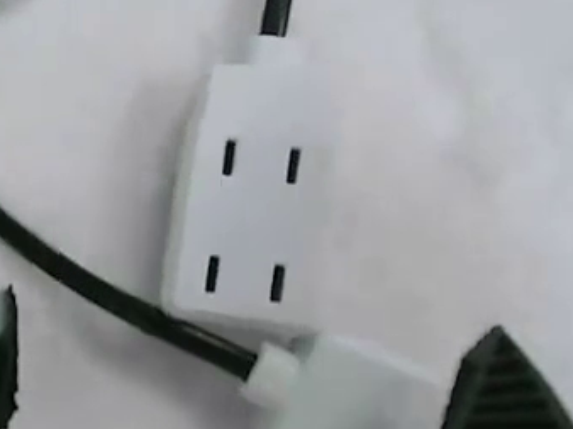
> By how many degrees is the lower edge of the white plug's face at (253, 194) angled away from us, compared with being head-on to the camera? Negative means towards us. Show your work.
Normal (right, down, forward): [0.28, 0.06, -0.96]
Result: 2
